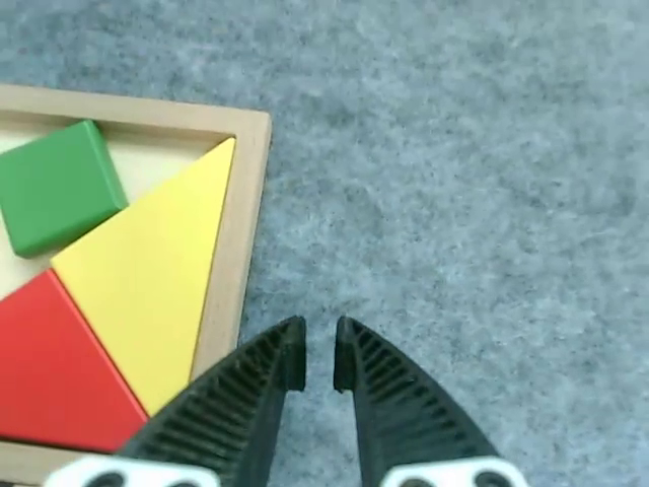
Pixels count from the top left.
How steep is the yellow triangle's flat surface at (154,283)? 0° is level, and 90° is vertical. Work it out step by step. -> Normal (right, down, forward): (0.00, -0.25, -0.97)
Up: (-0.01, -0.25, -0.97)
Result: 1°
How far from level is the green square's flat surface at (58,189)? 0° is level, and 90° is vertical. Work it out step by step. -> Normal (right, down, forward): (0.01, -0.25, -0.97)
Up: (-0.01, -0.25, -0.97)
Result: 1°
